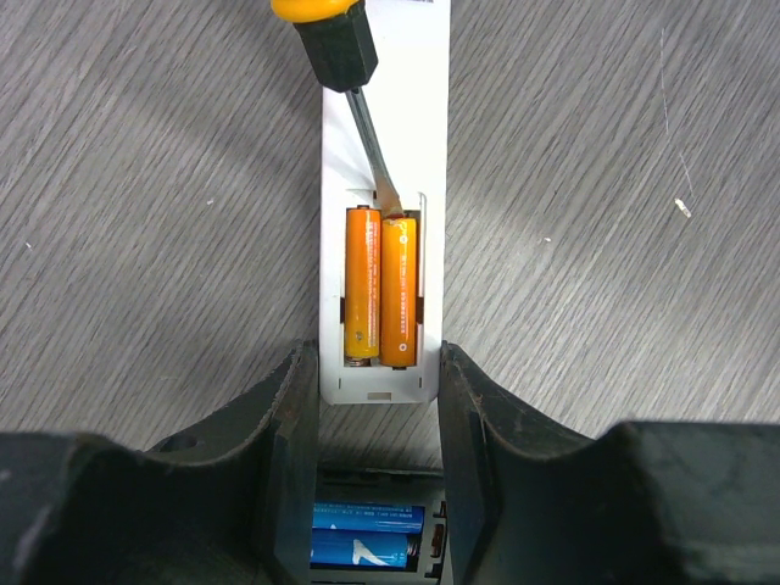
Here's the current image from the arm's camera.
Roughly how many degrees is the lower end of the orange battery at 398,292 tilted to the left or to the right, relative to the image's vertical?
2° left.
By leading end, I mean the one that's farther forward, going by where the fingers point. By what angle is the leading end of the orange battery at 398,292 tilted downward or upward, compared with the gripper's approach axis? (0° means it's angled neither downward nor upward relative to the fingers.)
41° up.
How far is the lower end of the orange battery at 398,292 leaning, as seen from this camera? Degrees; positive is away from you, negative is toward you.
1
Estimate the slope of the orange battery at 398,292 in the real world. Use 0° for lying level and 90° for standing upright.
0°.
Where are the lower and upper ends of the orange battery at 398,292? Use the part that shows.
396,366 and 400,218
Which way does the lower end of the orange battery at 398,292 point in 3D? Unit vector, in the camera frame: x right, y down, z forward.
[-0.03, 1.00, 0.02]
